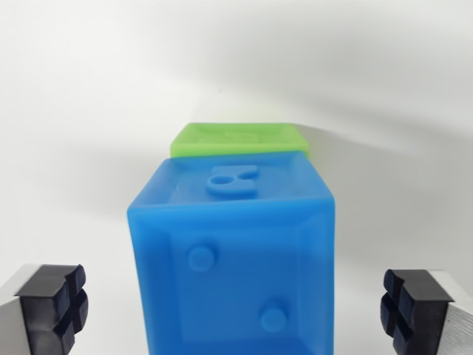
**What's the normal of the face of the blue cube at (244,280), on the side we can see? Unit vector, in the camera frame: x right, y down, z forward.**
(-0.01, 0.27, -0.96)

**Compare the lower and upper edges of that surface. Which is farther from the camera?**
The lower edge

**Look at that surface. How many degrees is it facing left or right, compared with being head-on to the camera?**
Right by 1 deg

